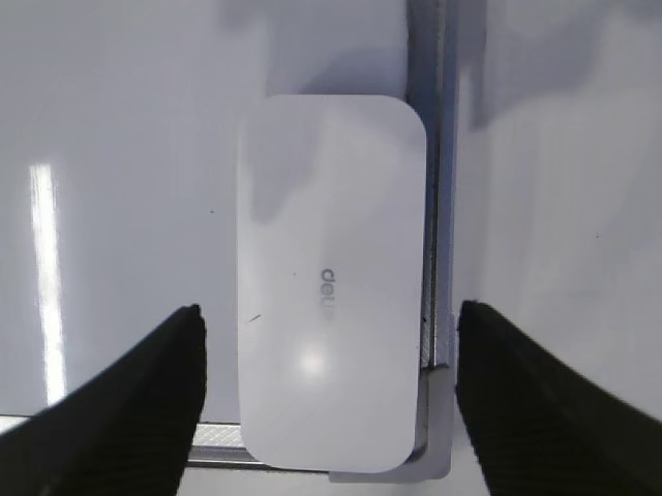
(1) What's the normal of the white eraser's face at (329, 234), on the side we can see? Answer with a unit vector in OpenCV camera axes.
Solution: [-0.01, 0.08, -1.00]
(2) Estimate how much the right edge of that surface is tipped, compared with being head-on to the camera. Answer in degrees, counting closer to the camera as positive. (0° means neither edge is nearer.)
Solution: 1
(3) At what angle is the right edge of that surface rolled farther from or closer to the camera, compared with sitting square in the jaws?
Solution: 2° closer.
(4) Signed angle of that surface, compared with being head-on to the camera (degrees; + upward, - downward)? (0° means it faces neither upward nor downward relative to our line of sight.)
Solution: -3
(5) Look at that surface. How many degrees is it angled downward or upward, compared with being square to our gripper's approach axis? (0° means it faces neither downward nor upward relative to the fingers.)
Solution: 22° up.
